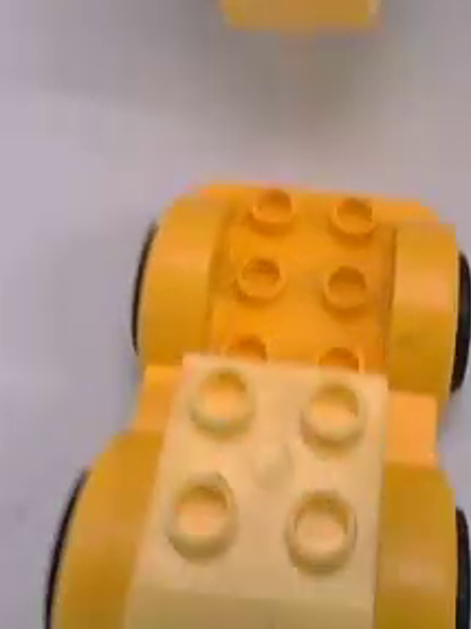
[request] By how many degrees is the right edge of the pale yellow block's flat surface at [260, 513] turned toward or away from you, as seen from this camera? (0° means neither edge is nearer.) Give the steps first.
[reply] Normal (right, down, forward): [-0.06, -0.50, -0.86]
Result: 2° toward
